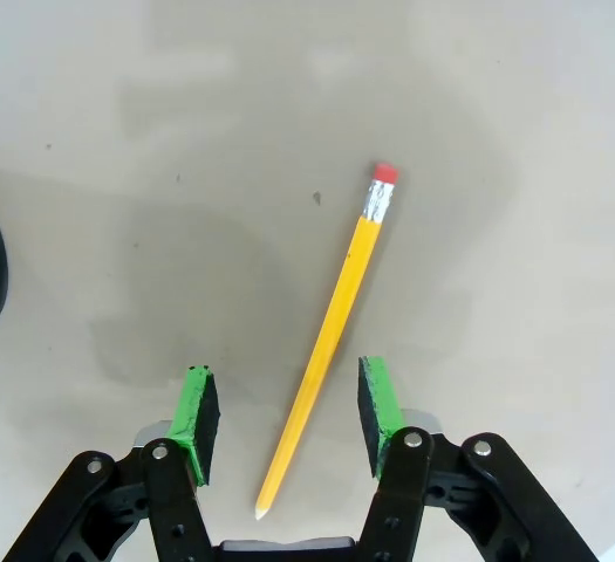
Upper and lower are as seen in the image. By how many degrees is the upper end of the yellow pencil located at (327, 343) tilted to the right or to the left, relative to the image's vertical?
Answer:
Right by 21°.
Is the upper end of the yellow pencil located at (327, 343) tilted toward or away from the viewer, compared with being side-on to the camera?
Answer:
Toward.
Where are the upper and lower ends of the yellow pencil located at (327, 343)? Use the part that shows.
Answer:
(389, 165) and (257, 518)
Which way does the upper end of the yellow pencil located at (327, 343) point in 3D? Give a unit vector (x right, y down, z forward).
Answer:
x=0.27, y=-0.87, z=-0.41
